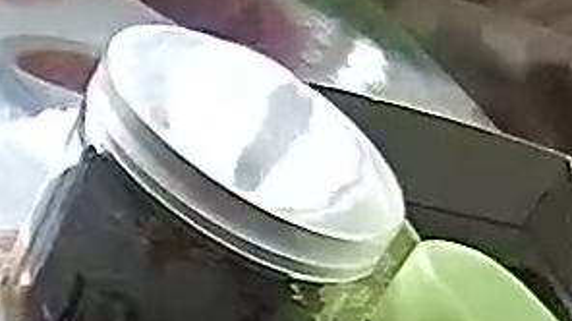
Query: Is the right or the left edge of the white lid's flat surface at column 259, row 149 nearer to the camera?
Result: The left edge.
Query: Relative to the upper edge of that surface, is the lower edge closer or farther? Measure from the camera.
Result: Closer.
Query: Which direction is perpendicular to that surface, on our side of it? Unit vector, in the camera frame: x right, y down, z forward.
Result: x=0.50, y=-0.76, z=-0.42
